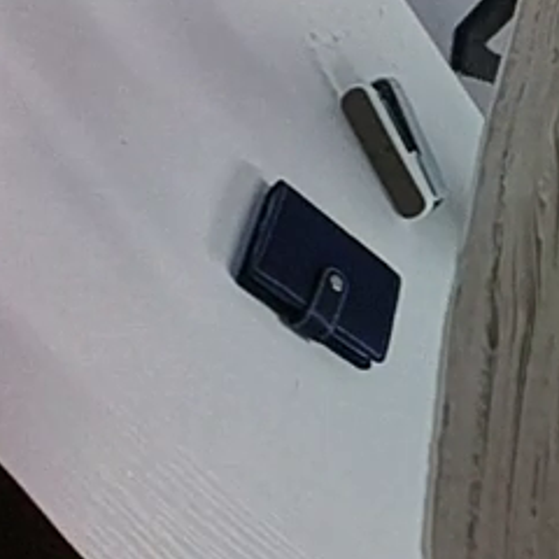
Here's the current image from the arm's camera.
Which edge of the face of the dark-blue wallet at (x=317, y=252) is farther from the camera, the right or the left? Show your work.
Normal (right, down, forward): [0.57, -0.34, -0.74]
Result: the right edge
